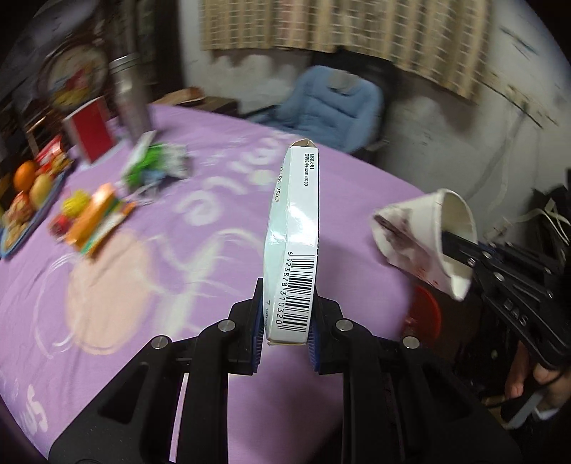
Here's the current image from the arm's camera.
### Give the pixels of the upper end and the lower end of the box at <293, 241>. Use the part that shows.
<300, 138> and <284, 344>

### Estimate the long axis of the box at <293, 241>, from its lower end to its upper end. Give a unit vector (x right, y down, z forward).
x=0.08, y=-0.93, z=0.35

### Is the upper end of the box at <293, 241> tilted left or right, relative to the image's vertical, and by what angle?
4° right

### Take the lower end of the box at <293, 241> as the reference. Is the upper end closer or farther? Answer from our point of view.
Farther

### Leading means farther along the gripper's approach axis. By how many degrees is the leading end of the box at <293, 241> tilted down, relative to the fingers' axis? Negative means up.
-53

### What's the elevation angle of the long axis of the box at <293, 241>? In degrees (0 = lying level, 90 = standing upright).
17°

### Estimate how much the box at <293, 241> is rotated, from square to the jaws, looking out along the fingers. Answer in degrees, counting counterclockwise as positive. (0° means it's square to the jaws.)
-6

